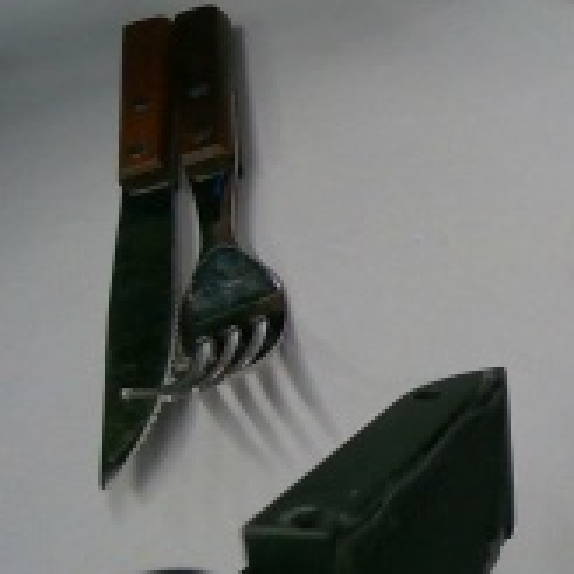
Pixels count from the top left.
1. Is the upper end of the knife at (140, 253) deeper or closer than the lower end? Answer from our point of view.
deeper
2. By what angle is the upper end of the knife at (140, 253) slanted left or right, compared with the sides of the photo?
3 degrees right
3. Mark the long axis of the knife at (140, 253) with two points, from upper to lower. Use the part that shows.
(153, 15) and (127, 483)
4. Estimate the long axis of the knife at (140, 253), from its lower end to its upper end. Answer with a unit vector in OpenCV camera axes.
[-0.05, -0.66, 0.75]
